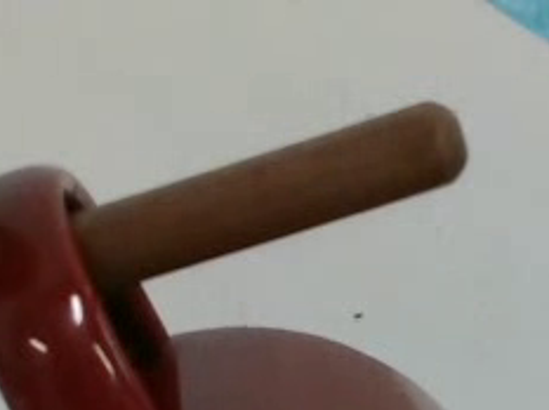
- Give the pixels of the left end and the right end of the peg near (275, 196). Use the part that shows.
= (85, 257) and (464, 135)
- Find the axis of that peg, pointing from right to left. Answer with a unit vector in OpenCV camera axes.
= x=-0.92, y=0.30, z=0.27
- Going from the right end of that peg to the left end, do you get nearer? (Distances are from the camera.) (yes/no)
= no
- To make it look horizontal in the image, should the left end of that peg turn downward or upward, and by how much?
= turn it up by 18 degrees
